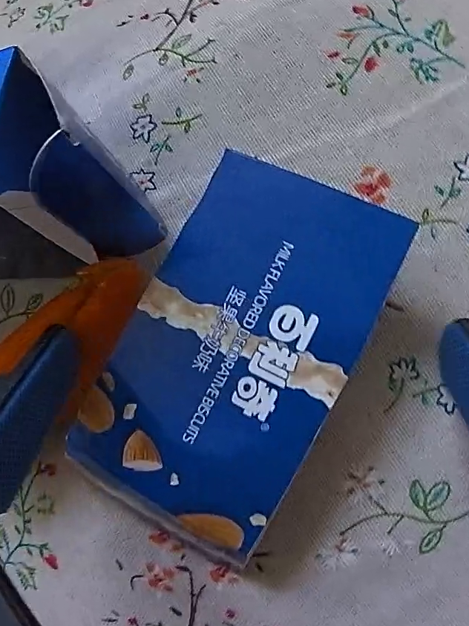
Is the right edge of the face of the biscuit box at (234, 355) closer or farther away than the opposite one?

Closer.

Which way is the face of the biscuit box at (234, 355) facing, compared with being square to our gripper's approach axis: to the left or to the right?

Left.

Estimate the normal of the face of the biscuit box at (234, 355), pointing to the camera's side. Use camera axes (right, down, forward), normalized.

(-0.25, -0.14, -0.96)

